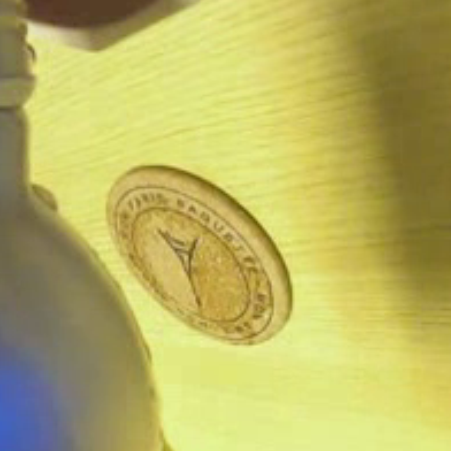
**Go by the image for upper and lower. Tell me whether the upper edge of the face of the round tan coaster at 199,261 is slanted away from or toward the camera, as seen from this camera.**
Toward

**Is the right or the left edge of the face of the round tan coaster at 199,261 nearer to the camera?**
The right edge

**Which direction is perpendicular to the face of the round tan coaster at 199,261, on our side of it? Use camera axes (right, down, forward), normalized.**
(-0.56, 0.55, -0.62)

